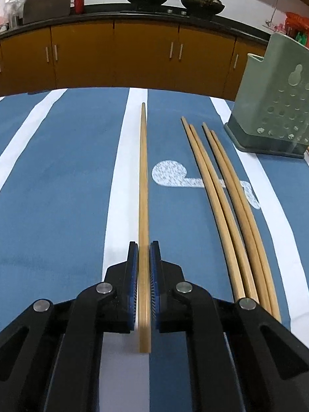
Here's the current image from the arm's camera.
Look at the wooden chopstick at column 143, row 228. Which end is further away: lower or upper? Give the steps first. Ends: upper column 143, row 102; lower column 144, row 353
Axis, lower to upper (right, down, forward): [-0.04, -0.81, 0.59]
Result: upper
